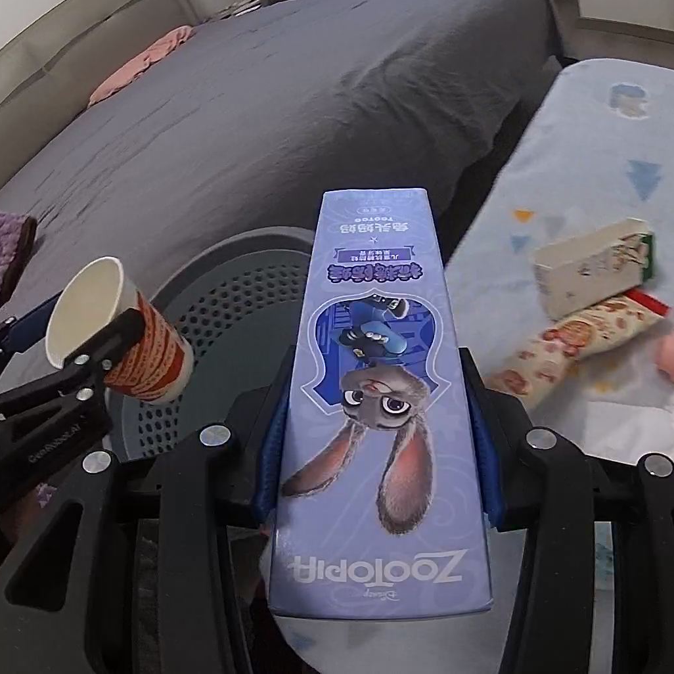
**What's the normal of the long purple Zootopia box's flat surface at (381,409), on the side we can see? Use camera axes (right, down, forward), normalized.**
x=-0.11, y=-0.63, z=-0.77

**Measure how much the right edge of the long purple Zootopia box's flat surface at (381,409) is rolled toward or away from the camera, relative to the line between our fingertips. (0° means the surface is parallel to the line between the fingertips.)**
2 deg toward

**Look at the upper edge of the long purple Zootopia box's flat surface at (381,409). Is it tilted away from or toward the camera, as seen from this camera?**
Away

